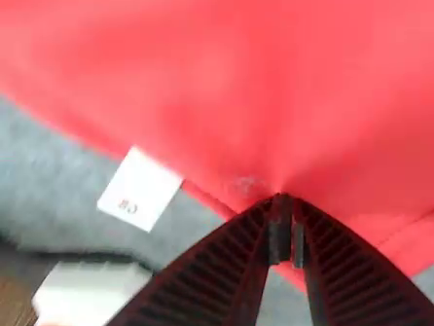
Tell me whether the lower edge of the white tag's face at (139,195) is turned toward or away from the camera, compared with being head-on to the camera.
Away.
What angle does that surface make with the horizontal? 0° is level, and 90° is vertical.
14 degrees.
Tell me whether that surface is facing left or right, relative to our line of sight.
Left.
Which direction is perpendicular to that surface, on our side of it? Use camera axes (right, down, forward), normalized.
(-0.21, 0.54, -0.82)
